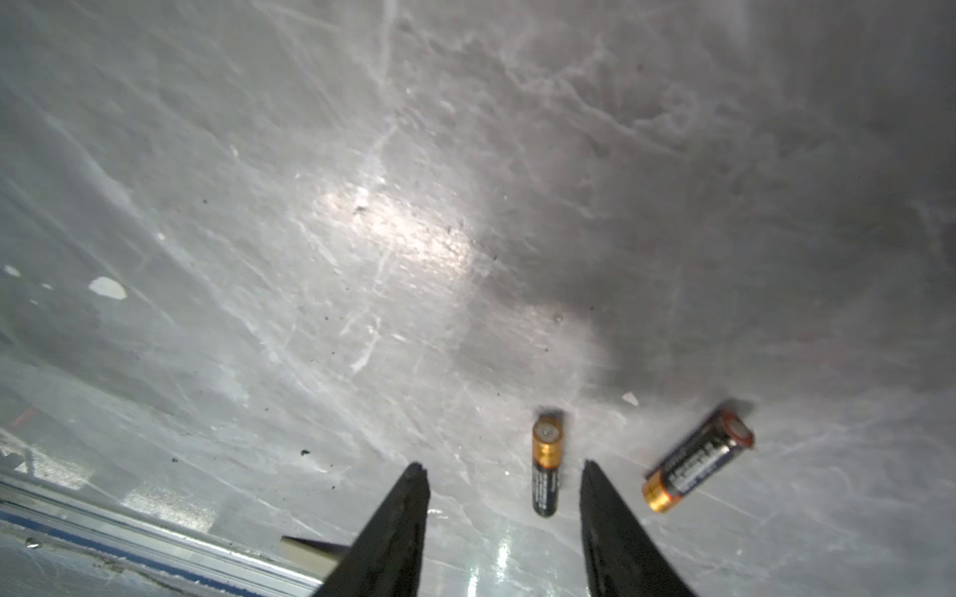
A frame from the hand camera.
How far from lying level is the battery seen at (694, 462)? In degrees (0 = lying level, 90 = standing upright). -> 1°
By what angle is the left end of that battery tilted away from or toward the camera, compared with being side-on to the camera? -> away by 35°
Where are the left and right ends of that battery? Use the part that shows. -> (647, 503) and (742, 419)
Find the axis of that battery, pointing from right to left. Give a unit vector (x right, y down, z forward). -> [-0.31, 0.77, 0.56]
